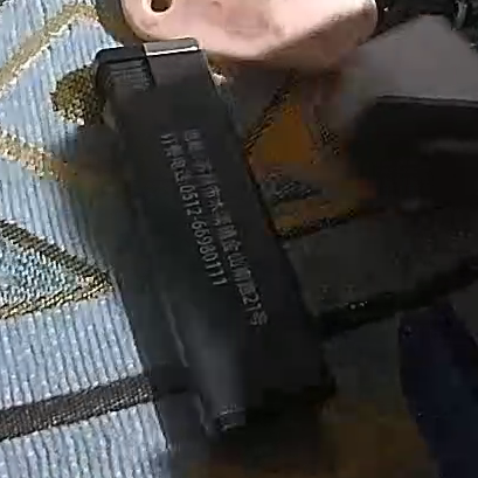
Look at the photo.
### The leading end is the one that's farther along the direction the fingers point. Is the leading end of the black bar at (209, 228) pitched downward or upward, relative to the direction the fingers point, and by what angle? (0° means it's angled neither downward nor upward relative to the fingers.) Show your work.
Ends: upper (142, 38); lower (276, 416)
Axis, lower to upper (right, down, forward): x=-0.33, y=-0.88, z=0.34
Fingers: x=-0.09, y=-0.42, z=0.90
Result: Upward by 43 degrees

